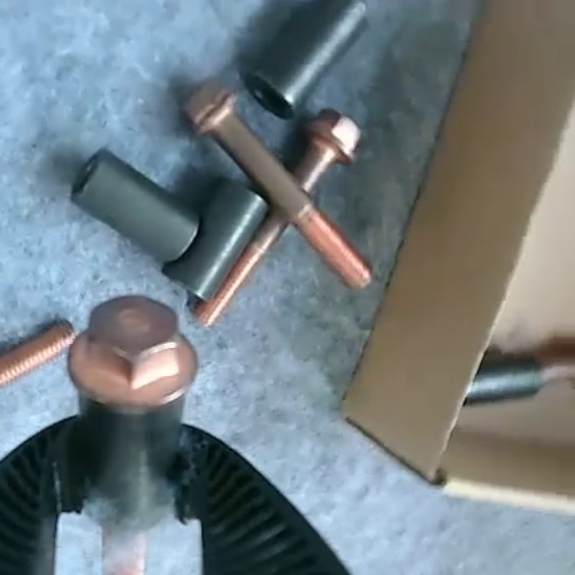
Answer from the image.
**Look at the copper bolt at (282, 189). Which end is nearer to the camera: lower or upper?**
the upper end

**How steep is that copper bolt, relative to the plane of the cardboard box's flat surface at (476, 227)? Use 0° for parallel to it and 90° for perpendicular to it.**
56 degrees

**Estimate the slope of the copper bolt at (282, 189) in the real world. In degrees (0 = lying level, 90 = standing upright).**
11 degrees

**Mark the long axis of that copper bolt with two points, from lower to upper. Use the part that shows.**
(366, 285) and (197, 91)

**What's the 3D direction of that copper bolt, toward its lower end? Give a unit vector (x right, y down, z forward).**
[0.64, 0.71, 0.29]

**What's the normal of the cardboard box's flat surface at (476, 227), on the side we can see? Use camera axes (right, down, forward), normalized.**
[-0.85, -0.21, -0.49]

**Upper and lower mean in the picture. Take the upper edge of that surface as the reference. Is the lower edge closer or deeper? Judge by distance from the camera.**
closer

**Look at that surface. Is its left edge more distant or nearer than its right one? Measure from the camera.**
more distant

